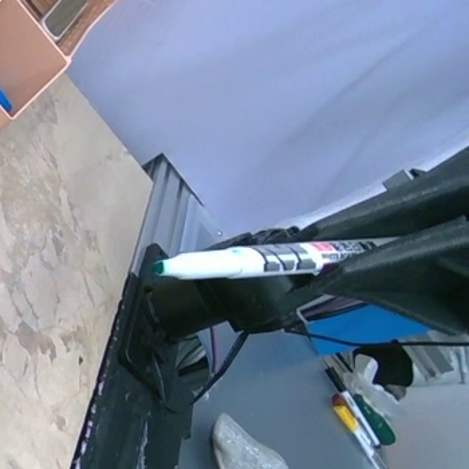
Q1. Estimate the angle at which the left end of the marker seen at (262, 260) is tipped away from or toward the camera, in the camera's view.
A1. toward the camera by 51 degrees

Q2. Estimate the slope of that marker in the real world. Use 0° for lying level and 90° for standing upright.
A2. 22 degrees

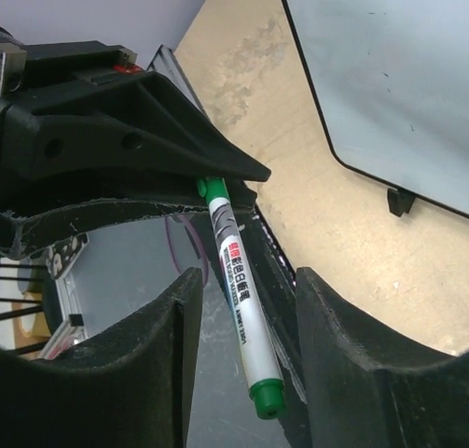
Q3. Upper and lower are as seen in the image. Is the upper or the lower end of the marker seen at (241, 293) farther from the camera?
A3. the upper end

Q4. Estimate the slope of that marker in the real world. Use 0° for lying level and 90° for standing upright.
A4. 20 degrees

